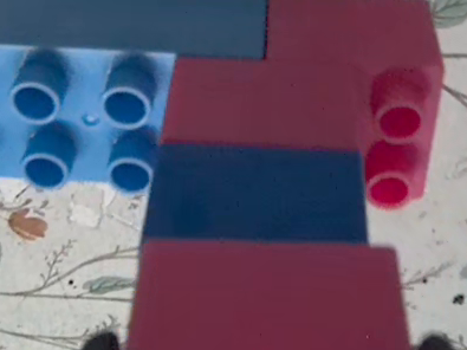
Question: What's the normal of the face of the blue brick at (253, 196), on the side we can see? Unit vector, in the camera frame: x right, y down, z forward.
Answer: [0.00, -0.72, -0.69]

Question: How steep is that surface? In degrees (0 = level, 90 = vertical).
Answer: 87°

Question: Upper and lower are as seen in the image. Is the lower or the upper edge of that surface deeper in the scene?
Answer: the upper edge

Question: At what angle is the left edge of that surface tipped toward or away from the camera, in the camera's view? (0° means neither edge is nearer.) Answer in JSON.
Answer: {"direction": "toward", "degrees": 1}

